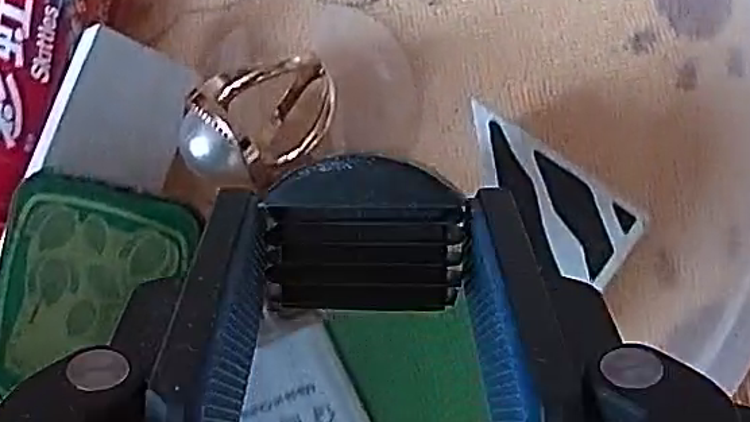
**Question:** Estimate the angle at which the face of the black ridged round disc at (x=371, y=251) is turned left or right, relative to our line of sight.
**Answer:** left by 9°

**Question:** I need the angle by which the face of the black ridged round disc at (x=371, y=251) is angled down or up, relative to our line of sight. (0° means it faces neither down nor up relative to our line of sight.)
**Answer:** down by 29°

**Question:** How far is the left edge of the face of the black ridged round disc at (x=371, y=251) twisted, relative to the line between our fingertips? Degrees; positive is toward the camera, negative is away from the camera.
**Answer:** -8

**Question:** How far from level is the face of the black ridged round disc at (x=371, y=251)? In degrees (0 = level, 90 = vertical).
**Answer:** 36°

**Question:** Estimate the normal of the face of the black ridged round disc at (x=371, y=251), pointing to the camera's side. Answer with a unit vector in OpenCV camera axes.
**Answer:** x=-0.13, y=0.44, z=-0.89

